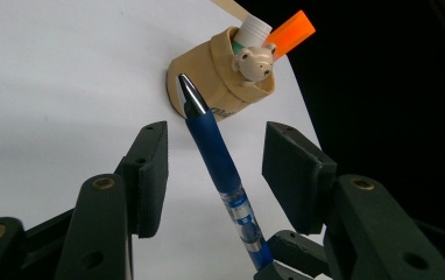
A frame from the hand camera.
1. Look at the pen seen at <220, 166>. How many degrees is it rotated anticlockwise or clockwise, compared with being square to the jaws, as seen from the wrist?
Anticlockwise by 23 degrees
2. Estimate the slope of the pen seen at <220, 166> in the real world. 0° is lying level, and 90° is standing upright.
11 degrees
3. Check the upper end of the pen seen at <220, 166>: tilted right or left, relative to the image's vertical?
Left
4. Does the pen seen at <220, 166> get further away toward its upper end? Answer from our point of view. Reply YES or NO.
NO
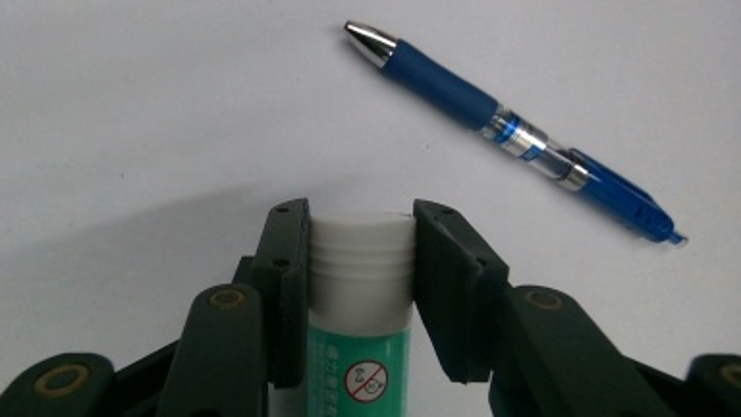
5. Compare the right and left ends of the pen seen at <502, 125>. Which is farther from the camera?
Right
